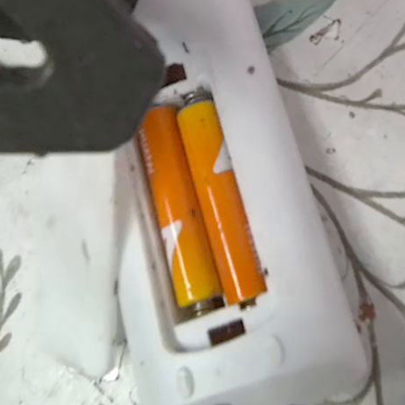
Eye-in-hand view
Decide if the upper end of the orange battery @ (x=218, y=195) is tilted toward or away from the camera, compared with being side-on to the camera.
away

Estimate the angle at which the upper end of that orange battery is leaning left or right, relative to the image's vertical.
left by 14°

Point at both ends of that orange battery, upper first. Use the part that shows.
(x=192, y=93) and (x=245, y=302)

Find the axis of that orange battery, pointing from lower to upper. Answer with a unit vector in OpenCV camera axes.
x=-0.25, y=-0.94, z=0.24

